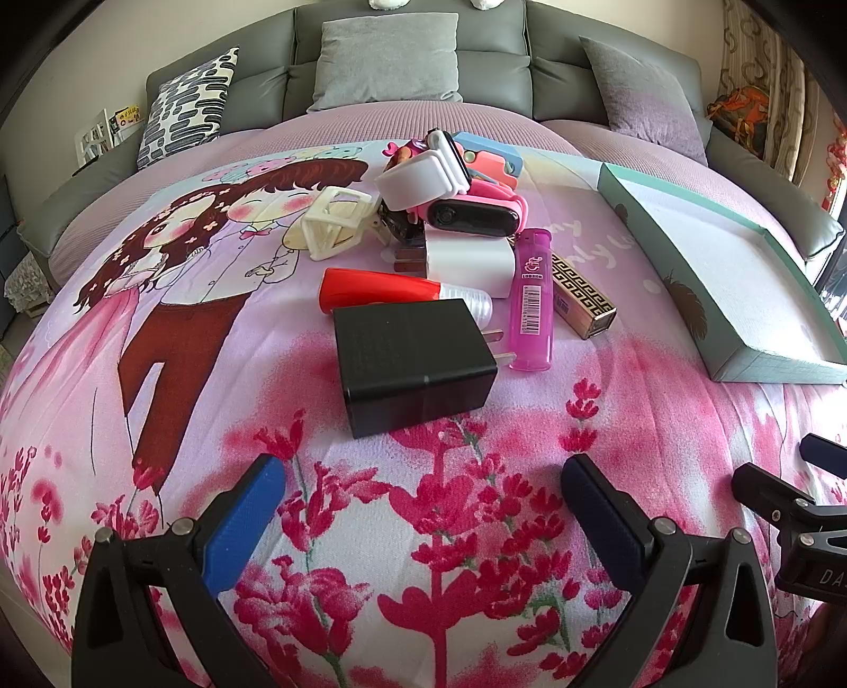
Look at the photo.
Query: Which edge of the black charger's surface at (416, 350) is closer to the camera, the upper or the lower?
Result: Lower.
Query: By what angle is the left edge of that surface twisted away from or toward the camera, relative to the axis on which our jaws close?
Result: Toward by 5 deg.
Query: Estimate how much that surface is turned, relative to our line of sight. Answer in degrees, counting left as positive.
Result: -7
